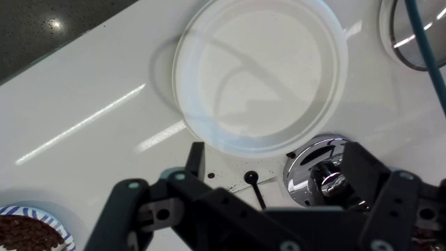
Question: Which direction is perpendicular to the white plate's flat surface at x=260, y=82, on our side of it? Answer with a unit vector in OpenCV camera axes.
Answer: x=0.11, y=0.40, z=-0.91

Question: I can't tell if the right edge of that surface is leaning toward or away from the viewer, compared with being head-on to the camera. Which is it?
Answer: away from the viewer

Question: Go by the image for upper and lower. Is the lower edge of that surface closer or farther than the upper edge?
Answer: farther

